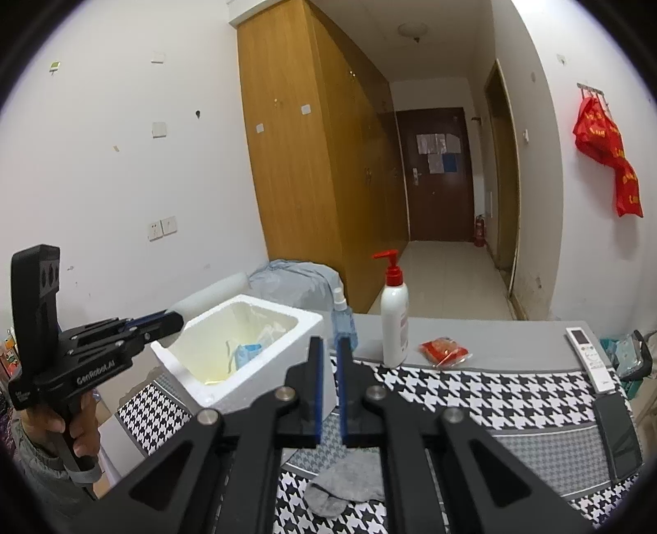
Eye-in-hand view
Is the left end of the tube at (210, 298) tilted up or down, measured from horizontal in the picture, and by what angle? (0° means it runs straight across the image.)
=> Down by 25 degrees.
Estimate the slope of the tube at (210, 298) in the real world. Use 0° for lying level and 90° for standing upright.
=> 4 degrees.
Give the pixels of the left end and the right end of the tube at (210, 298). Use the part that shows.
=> (171, 316) and (250, 280)
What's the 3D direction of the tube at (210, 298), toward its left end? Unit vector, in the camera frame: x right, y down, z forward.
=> x=-0.83, y=0.37, z=-0.42
